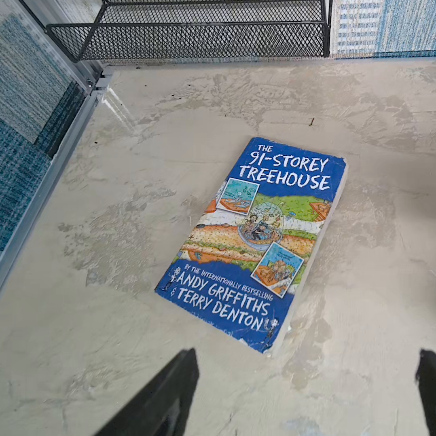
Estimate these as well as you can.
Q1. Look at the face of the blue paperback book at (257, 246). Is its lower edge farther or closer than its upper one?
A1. Closer

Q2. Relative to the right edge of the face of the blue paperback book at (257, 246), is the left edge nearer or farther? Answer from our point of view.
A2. Farther

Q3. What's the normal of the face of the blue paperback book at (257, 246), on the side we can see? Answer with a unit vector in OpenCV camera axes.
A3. (-0.37, -0.47, -0.80)

